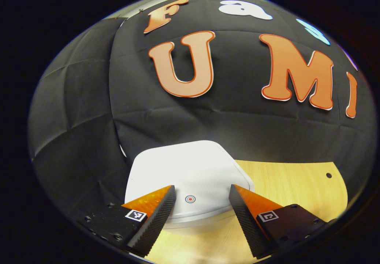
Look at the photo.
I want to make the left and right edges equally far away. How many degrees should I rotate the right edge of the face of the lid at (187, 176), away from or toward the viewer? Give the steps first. Normal (right, down, forward): x=-0.06, y=-0.88, z=-0.47
Result: turn it away from the viewer by 7°
